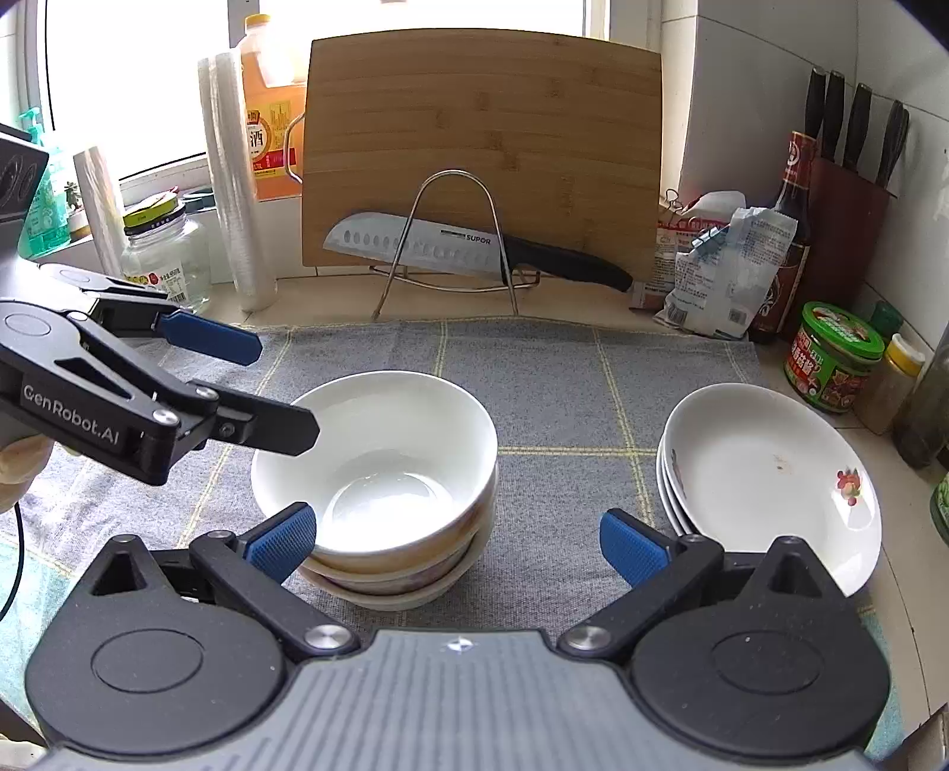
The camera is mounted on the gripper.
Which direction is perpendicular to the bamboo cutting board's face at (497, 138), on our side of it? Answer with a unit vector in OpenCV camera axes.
[-0.03, 0.35, -0.93]
